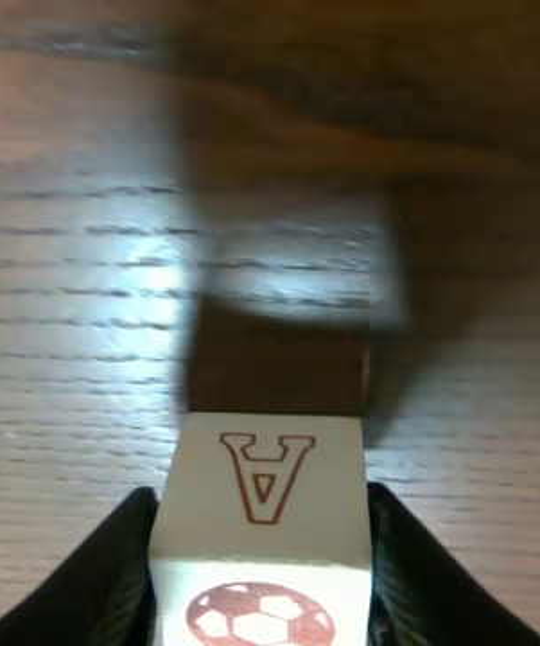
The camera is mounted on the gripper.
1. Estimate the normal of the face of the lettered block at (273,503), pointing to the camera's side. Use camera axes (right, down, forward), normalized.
x=-0.03, y=-0.86, z=-0.52
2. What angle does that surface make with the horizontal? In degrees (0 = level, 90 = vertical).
89 deg.
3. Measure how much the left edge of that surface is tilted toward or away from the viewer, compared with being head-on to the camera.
2 deg away.
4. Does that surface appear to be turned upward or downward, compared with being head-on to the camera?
Up.
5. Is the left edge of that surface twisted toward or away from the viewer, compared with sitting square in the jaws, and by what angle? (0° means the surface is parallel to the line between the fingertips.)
3 deg away.
